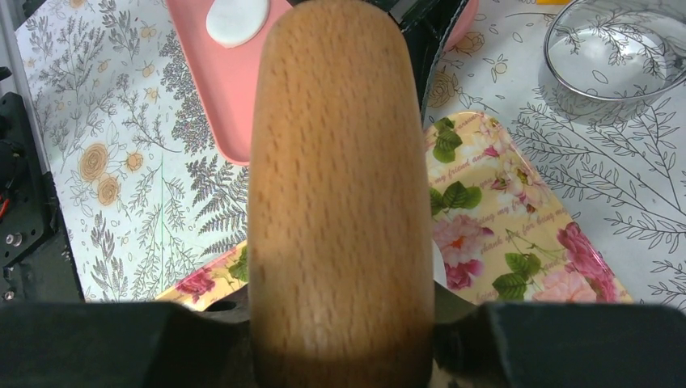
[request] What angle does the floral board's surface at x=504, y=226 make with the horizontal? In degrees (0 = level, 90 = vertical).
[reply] 2 degrees
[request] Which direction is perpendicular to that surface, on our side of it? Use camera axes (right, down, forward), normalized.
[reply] x=-0.31, y=-0.20, z=-0.93
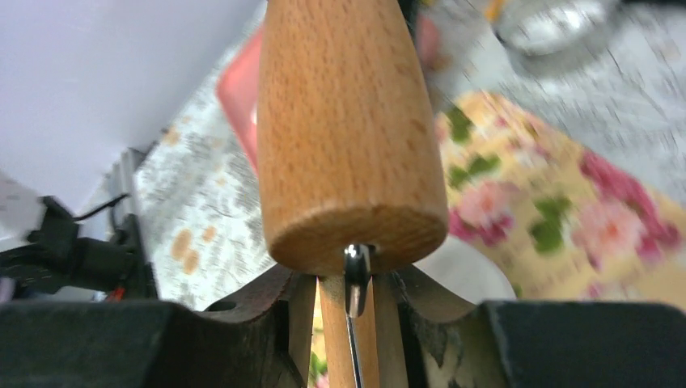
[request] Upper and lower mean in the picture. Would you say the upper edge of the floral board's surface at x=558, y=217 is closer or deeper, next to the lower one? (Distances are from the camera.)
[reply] deeper
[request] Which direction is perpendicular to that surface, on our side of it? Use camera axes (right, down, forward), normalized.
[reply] x=-0.56, y=-0.40, z=-0.73
